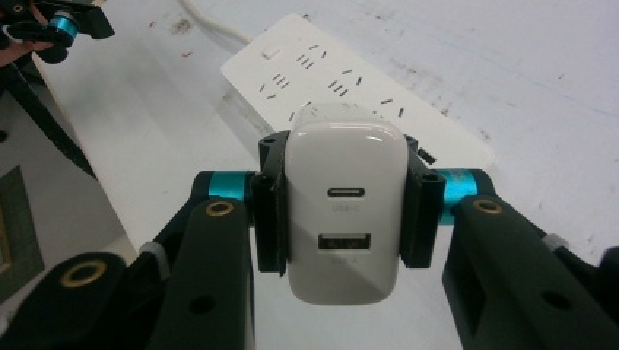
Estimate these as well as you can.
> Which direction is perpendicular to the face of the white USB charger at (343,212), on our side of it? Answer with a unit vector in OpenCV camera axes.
[-0.02, 0.29, -0.96]
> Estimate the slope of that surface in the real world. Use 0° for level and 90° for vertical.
45°.
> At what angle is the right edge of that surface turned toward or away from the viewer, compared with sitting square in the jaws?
2° toward.
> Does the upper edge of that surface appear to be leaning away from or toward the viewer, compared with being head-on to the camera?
Toward.
